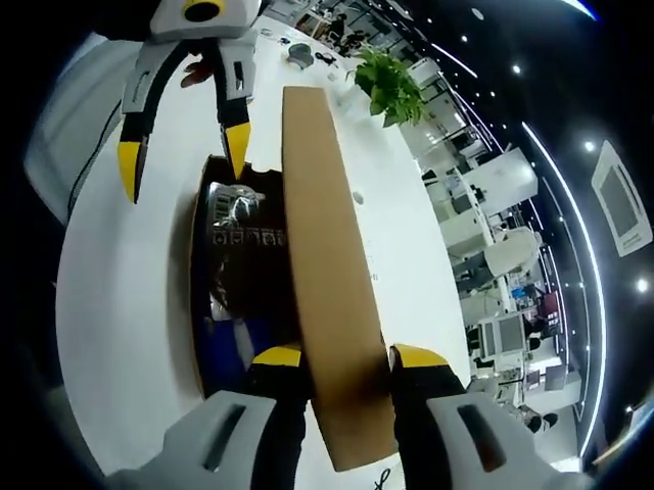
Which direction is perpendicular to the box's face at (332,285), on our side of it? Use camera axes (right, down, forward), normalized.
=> (0.14, -0.36, -0.92)
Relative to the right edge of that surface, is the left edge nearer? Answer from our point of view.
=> Yes.
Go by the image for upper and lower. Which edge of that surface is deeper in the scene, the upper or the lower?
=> Upper.
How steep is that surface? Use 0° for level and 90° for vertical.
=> 30 degrees.
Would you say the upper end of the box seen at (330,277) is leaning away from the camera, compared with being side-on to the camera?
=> Yes.
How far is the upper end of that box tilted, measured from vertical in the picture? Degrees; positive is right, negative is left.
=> -10
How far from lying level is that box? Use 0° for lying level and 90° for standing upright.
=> 0 degrees.
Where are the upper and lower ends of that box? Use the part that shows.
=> (302,84) and (368,466)
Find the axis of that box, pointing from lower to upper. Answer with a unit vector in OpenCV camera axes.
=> (-0.15, -0.93, 0.34)
